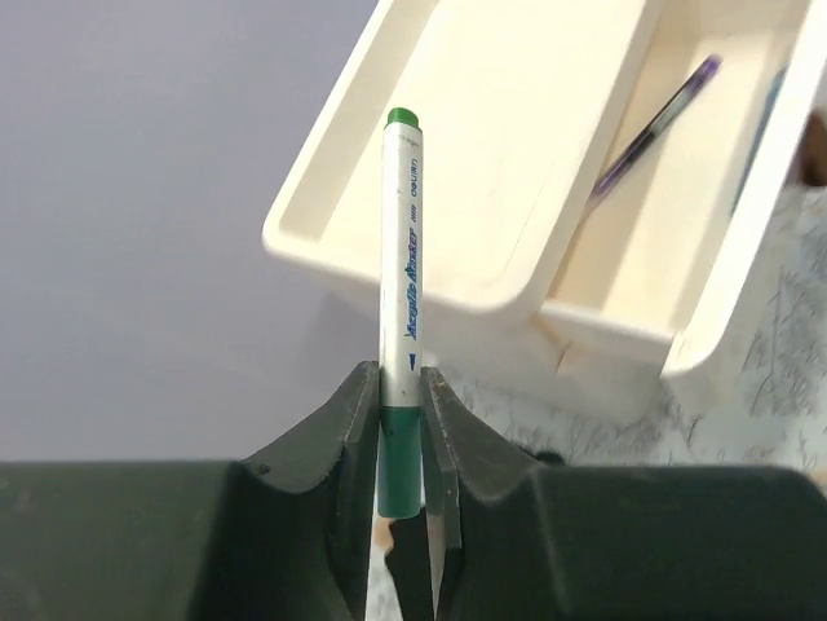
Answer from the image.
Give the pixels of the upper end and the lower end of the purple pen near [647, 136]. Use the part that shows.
[719, 57] and [587, 203]
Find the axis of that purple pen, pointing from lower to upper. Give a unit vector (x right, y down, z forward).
(0.66, -0.75, -0.09)
